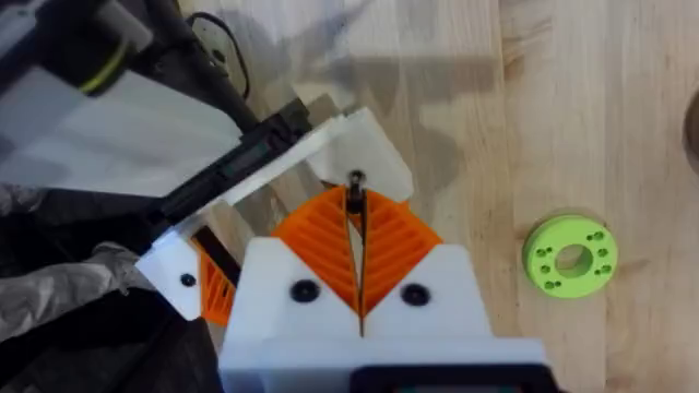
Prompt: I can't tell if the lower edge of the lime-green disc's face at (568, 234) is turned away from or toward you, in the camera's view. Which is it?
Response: Away from me

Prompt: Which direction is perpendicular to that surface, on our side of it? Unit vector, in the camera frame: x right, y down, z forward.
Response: x=-0.06, y=0.28, z=-0.96

